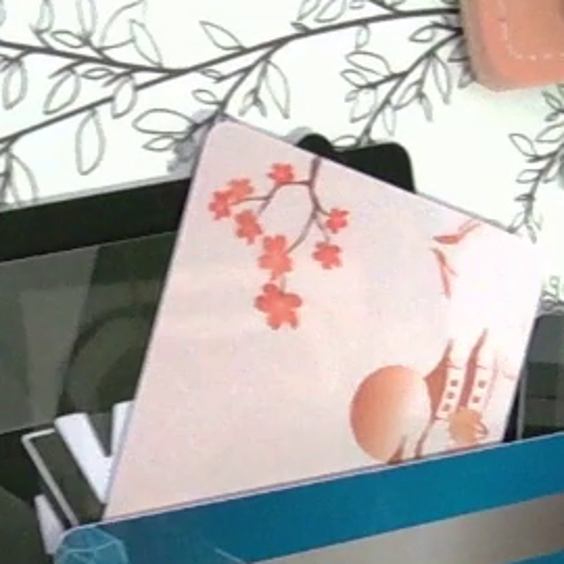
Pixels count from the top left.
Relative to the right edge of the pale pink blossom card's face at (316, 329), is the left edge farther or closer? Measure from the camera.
Closer.
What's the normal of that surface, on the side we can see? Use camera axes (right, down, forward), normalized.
x=0.45, y=-0.02, z=-0.89
